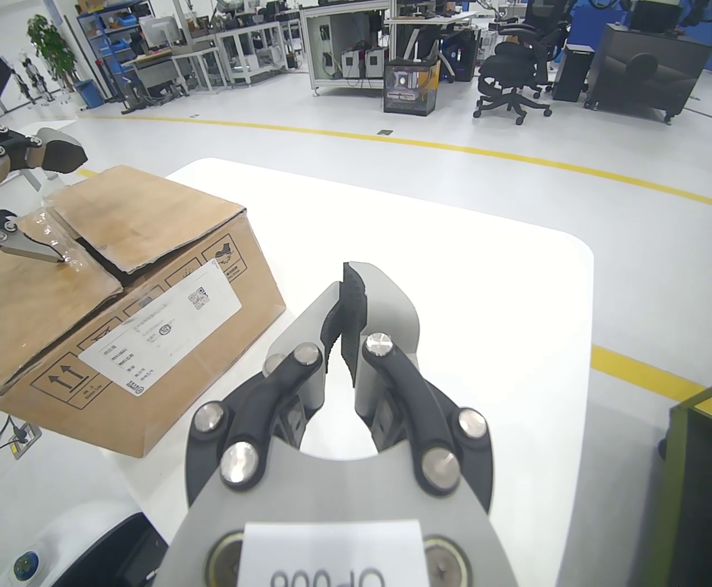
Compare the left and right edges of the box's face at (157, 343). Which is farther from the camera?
right
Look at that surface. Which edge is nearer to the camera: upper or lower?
upper
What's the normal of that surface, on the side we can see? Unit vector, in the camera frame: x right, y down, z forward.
x=0.82, y=0.39, z=-0.43
